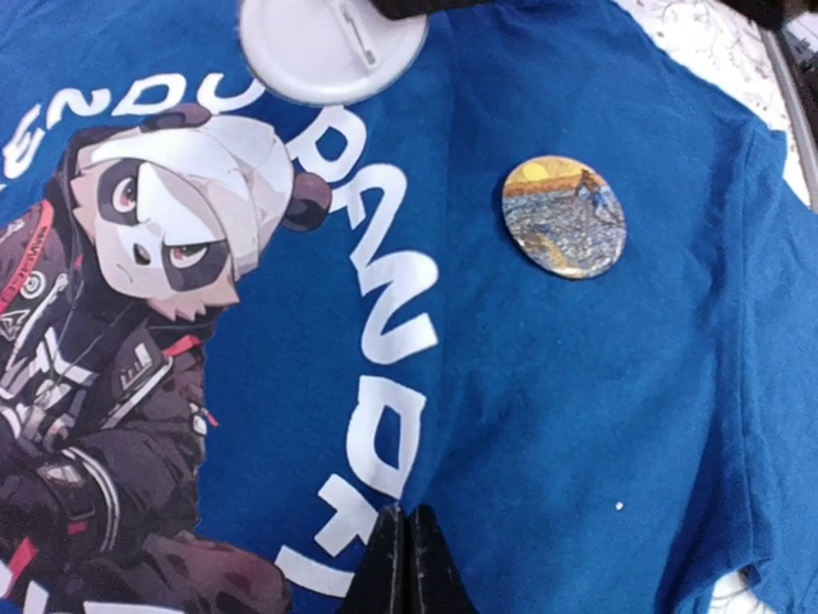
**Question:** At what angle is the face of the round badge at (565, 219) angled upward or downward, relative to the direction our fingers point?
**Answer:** 45 degrees up.

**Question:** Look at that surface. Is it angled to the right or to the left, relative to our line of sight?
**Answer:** Right.

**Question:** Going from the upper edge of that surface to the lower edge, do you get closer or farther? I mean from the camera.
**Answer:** Closer.

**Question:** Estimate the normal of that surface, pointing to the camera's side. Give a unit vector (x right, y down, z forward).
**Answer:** [0.09, -0.32, -0.95]

